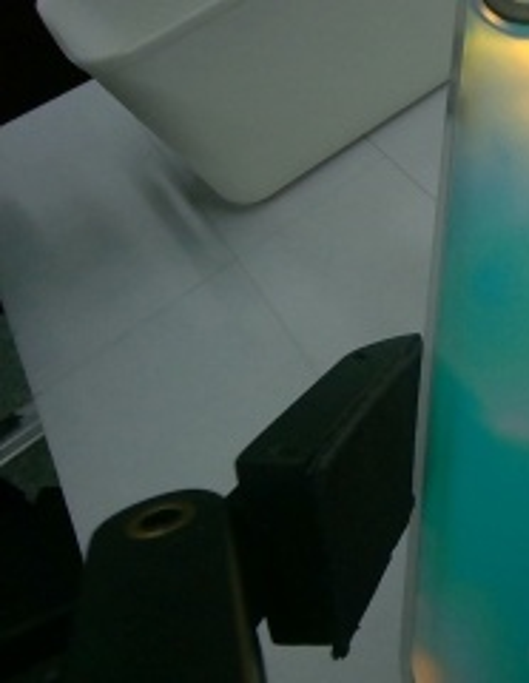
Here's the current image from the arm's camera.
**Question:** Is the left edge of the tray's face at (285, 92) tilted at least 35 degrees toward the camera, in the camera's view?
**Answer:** No.

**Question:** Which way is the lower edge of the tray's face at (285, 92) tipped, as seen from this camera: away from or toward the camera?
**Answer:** Away.

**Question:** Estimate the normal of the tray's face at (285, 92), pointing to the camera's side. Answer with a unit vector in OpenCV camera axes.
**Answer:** [0.34, 0.66, -0.67]

